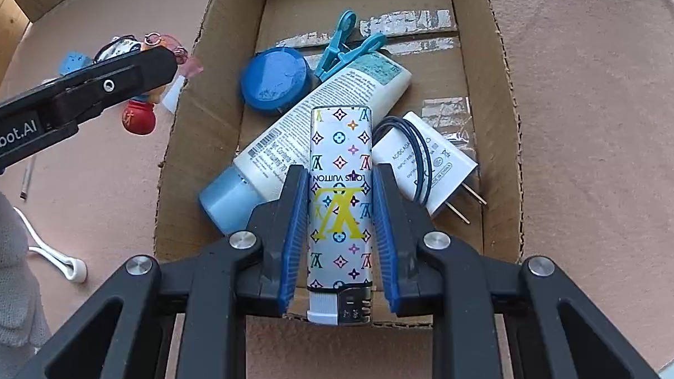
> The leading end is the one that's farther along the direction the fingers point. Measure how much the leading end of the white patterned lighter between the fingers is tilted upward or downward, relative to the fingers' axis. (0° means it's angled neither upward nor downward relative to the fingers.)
up by 47°
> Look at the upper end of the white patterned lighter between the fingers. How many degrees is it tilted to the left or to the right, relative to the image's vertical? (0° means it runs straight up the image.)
0°
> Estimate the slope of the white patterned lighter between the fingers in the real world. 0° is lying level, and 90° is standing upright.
1°
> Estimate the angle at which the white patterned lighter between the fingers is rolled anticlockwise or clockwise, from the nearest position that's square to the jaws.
clockwise by 1°
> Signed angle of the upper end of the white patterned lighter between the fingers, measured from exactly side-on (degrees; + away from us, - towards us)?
8
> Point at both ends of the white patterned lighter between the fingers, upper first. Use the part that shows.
[341, 106] and [340, 324]
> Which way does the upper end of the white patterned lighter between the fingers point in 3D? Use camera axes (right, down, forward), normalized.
(0.01, -0.98, 0.20)
